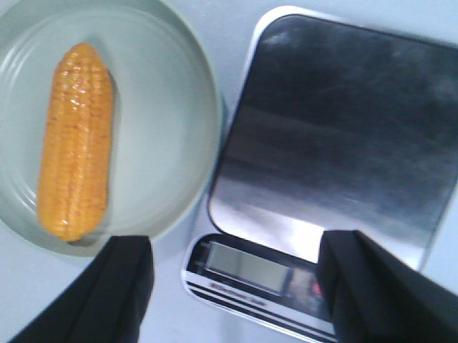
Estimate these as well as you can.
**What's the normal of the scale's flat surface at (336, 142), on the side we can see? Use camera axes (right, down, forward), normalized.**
x=-0.14, y=0.11, z=-0.98

